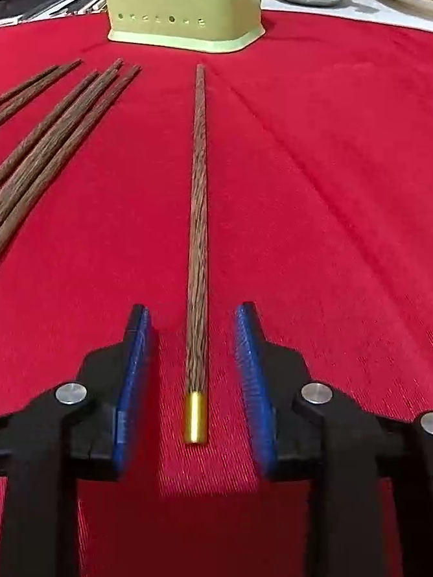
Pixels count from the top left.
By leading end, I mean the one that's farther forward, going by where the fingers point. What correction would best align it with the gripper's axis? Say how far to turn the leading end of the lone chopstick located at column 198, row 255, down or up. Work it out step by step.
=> Ends: upper column 199, row 65; lower column 195, row 445
Axis, lower to upper (right, down, forward): x=-0.02, y=-0.82, z=0.58
Fingers: x=-0.06, y=-0.42, z=0.91
Result: turn it 30 degrees down
